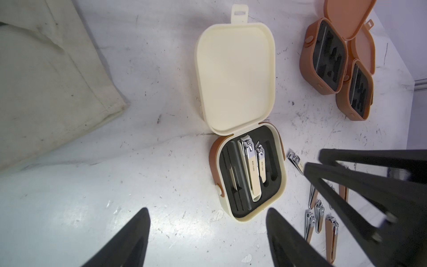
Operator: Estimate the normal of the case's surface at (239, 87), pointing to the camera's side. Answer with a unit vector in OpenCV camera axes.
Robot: (0.47, 0.20, -0.86)
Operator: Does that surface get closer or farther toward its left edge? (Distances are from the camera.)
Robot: closer
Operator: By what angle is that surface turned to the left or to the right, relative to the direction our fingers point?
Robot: to the right by 28°
